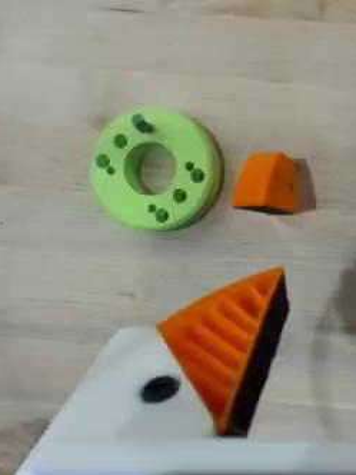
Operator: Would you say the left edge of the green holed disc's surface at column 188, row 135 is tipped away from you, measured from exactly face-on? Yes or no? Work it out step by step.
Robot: Normal (right, down, forward): x=-0.41, y=-0.01, z=-0.91
Result: yes
